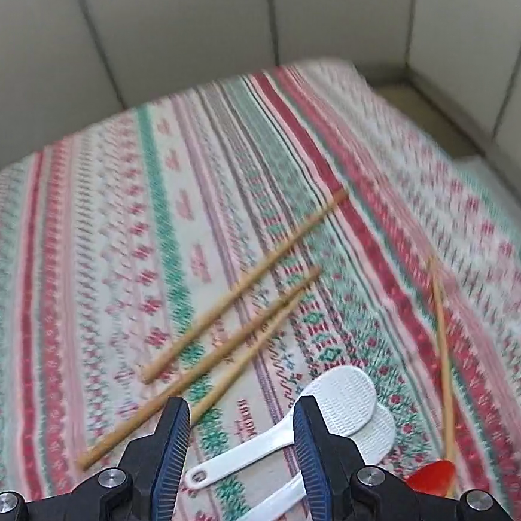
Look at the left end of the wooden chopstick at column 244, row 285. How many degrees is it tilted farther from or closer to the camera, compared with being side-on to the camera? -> Closer to the camera by 20 degrees.
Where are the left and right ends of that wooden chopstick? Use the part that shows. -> column 142, row 381 and column 346, row 190
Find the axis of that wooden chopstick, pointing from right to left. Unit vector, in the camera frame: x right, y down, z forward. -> (-0.69, 0.63, -0.36)
